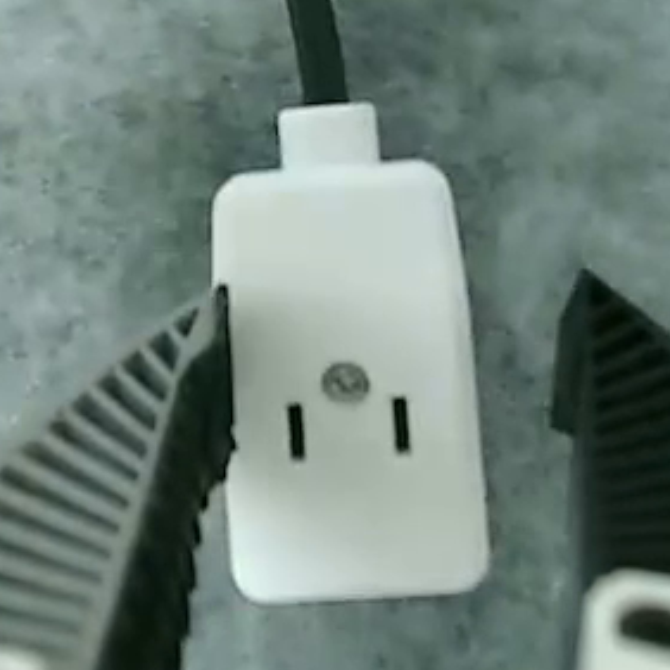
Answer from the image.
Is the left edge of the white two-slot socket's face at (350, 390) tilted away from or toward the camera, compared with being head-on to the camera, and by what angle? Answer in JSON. {"direction": "away", "degrees": 3}
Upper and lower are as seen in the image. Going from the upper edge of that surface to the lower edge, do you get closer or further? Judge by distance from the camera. further
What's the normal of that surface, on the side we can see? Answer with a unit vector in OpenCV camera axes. [-0.06, 0.12, -0.99]
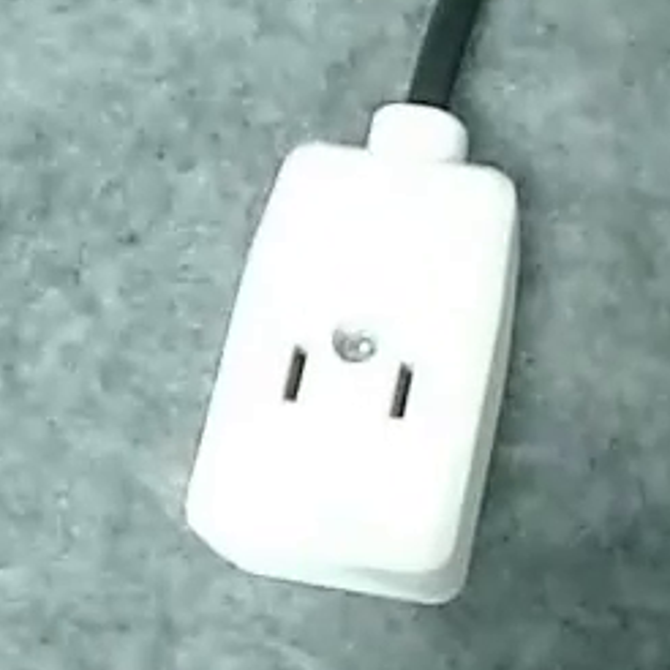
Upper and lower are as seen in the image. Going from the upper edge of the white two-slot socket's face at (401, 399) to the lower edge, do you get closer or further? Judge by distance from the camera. closer
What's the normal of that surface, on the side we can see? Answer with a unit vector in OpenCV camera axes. [-0.17, -0.39, -0.90]
